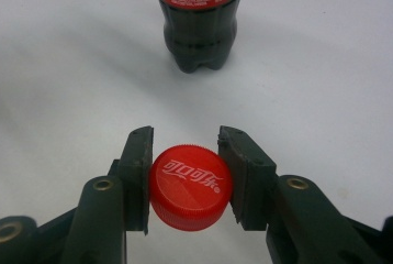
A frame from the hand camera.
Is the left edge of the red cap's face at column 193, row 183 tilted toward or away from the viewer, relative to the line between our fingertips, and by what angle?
3 degrees toward
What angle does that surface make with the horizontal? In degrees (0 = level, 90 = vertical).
13 degrees
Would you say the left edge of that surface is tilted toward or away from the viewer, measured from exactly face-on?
toward
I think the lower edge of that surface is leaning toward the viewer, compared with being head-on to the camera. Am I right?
yep
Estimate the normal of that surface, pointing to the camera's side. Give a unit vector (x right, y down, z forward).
x=0.17, y=-0.59, z=-0.79
